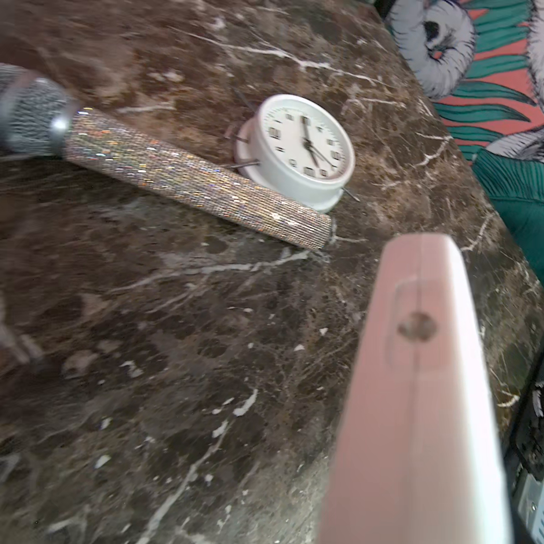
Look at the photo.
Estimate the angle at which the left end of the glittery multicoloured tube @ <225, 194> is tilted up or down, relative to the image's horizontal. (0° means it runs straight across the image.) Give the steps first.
Ends: left <68, 128>; right <329, 238>
Result: up by 23°
